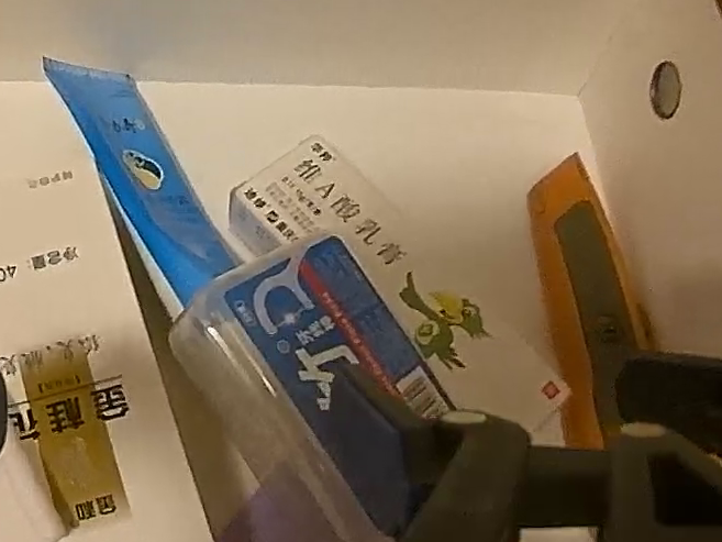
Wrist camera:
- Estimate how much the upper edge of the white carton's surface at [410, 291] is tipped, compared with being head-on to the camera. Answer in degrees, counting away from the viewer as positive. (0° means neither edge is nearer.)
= 25
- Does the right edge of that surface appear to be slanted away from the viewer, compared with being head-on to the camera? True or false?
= true
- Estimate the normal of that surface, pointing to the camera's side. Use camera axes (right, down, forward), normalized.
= [0.17, -0.44, -0.88]
